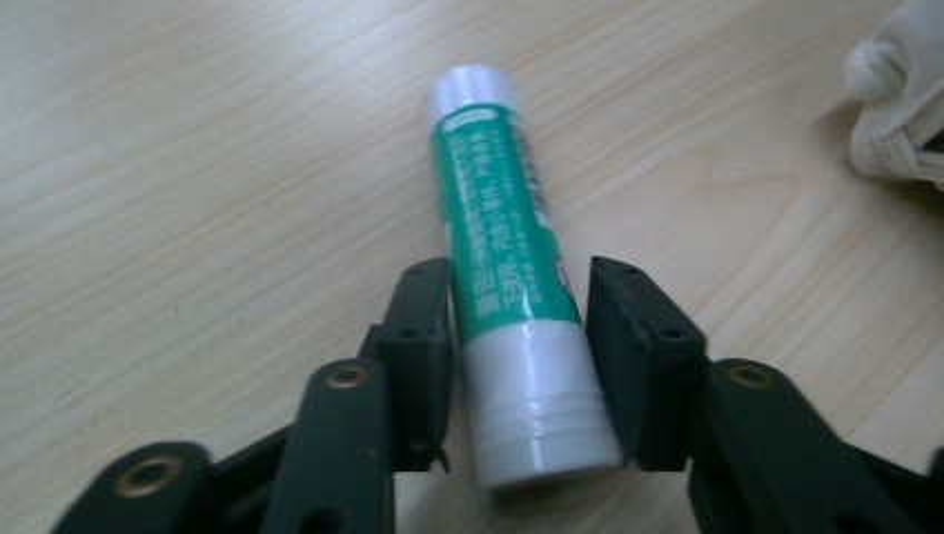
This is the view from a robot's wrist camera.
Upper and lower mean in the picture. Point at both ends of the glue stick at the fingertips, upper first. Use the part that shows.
x=466, y=65 and x=548, y=480
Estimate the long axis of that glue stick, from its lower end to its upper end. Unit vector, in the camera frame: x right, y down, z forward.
x=-0.14, y=-0.88, z=0.44
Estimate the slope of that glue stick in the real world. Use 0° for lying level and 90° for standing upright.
0 degrees
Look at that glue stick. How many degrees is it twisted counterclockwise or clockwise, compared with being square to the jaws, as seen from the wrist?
11 degrees counterclockwise
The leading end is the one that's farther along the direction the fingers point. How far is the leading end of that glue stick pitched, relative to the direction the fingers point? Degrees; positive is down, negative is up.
-46
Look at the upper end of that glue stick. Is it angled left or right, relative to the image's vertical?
Left
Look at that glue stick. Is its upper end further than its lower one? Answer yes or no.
Yes
